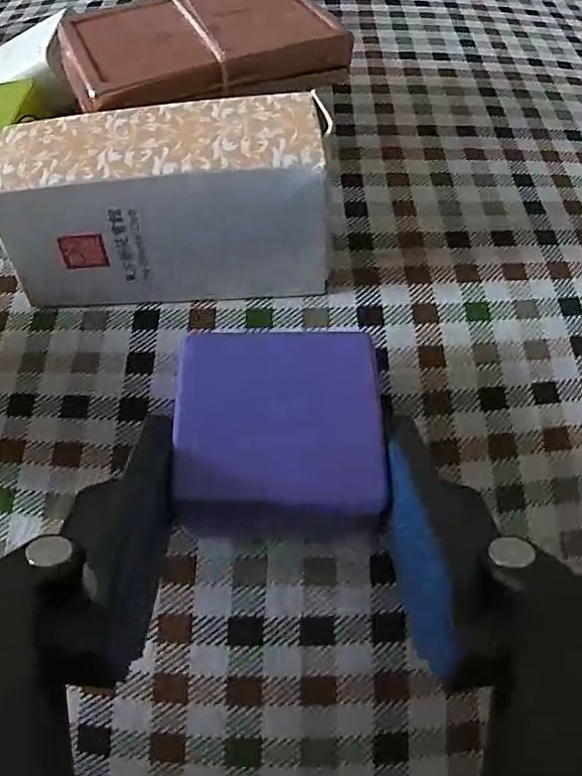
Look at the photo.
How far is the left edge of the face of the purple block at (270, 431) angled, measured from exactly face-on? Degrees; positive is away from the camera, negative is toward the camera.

1

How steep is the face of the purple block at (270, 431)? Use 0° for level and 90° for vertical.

2°

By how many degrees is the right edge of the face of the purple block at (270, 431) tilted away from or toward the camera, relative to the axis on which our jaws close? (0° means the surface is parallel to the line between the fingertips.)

Toward the camera by 1°

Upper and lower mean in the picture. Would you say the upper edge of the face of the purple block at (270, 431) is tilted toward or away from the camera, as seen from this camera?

Away from the camera

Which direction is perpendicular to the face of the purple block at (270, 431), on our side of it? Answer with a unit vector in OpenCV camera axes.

x=0.01, y=-0.45, z=-0.90

